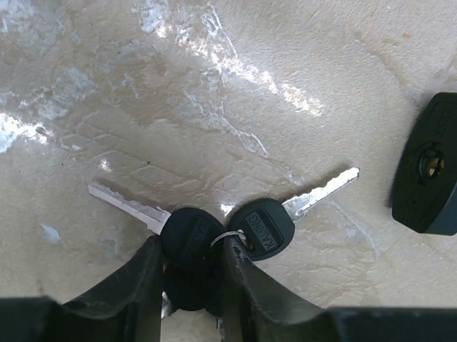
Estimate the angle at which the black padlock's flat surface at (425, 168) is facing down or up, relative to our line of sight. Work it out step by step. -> Normal (right, down, forward): (-0.96, -0.10, -0.28)
Result: 9 degrees up.
